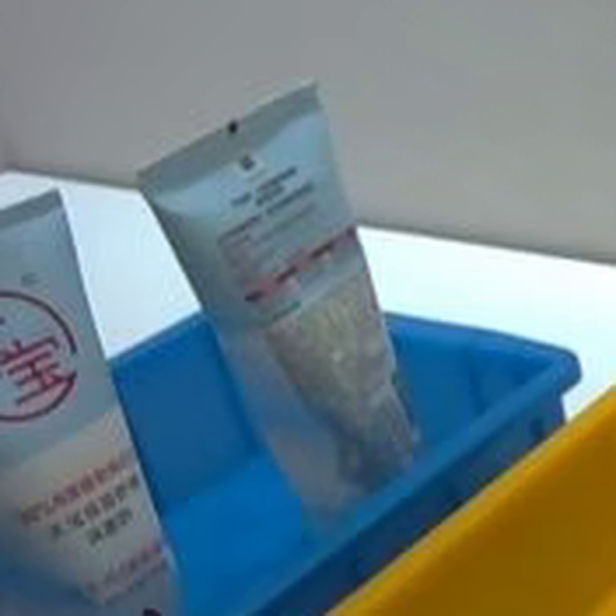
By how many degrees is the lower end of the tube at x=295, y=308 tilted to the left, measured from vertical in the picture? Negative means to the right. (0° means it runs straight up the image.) -21
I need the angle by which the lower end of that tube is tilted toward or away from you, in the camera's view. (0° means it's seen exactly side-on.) Away from me by 38 degrees.
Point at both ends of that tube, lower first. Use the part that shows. x=370, y=505 and x=216, y=101
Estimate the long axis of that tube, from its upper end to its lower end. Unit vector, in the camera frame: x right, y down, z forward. (0.25, 0.76, 0.60)
